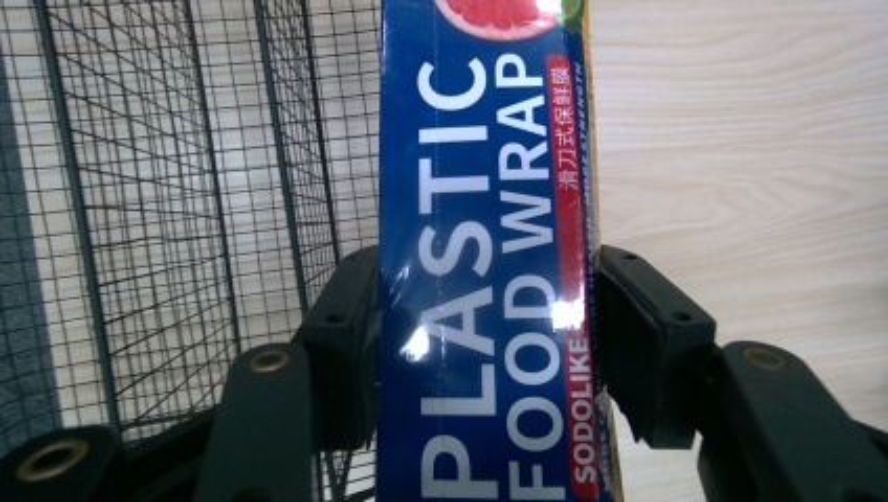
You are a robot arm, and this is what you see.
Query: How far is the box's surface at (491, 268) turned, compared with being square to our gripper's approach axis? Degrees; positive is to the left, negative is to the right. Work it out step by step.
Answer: Normal (right, down, forward): x=-0.10, y=-0.13, z=-0.99
Fingers: x=0.00, y=-0.30, z=0.95
Result: 6
